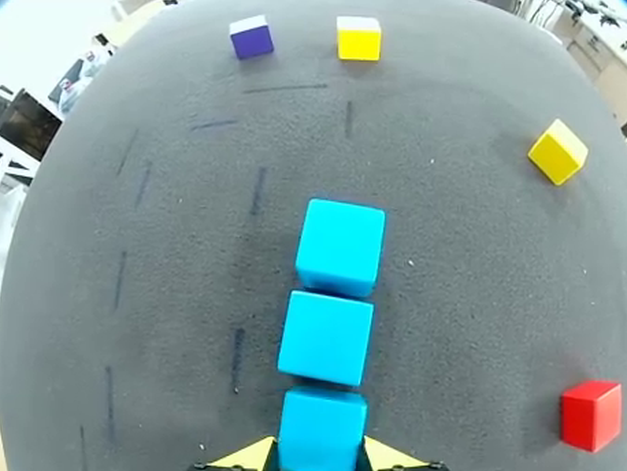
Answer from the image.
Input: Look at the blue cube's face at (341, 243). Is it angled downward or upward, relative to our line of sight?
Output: upward
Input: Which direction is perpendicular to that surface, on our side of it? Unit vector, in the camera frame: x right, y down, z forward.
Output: (-0.08, -0.41, -0.91)
